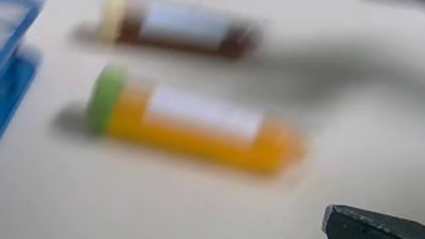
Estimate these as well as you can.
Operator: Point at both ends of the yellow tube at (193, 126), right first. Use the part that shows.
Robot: (301, 156) and (90, 98)
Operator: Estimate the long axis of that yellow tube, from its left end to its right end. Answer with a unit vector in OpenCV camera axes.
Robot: x=0.96, y=0.28, z=0.09
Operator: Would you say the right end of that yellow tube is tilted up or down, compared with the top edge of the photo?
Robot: Down.
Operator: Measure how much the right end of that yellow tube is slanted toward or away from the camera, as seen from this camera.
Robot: 4° away.
